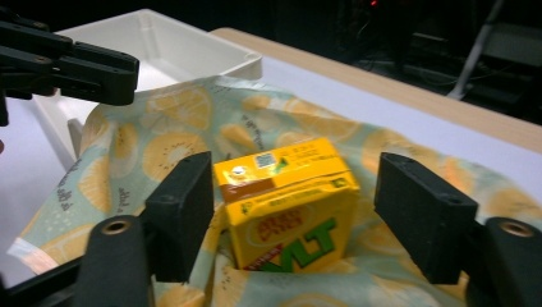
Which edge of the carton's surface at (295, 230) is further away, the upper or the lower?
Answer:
lower
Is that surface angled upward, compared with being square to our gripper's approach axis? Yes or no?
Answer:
no
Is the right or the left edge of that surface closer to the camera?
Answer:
left
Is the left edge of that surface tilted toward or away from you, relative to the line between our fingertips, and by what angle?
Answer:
toward by 15 deg
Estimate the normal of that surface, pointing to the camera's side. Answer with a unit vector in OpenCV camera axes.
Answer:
[0.26, 0.56, -0.78]
